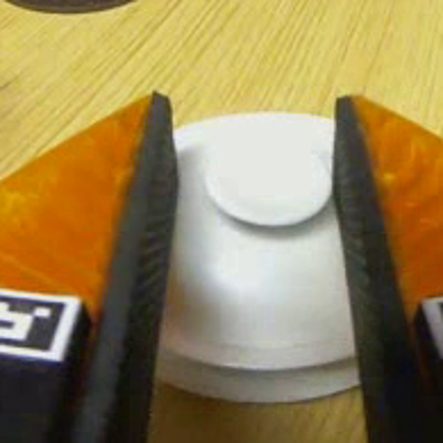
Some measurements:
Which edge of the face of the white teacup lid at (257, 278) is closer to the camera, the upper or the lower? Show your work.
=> Normal (right, down, forward): x=-0.06, y=-0.23, z=-0.97
Result: Lower
